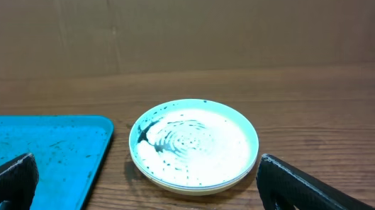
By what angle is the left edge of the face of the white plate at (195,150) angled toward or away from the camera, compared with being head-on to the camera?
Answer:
0°
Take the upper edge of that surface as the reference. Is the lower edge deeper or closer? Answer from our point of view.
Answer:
Closer
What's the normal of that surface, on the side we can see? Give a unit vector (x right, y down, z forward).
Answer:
[-0.03, -0.81, -0.58]
